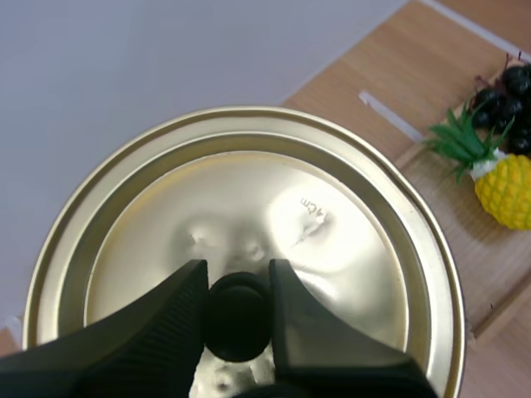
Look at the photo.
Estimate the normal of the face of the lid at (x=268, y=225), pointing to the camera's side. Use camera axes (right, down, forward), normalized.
(-0.09, -0.12, -0.99)
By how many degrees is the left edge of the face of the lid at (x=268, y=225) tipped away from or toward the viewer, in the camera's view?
away by 5°
